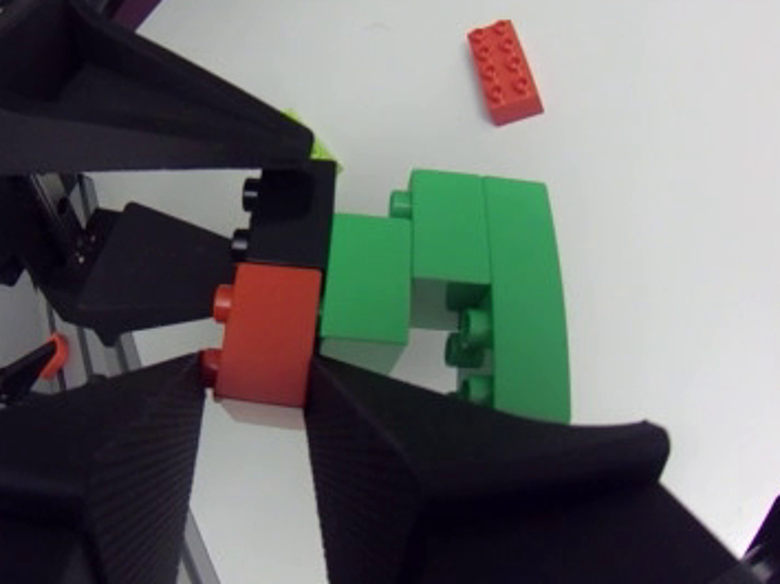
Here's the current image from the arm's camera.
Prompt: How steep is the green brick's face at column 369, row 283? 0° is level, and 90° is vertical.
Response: 30°

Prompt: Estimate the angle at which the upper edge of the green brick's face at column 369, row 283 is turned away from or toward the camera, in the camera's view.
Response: away by 25°

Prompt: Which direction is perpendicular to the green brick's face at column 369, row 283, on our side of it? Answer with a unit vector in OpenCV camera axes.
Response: [0.08, -0.41, -0.91]

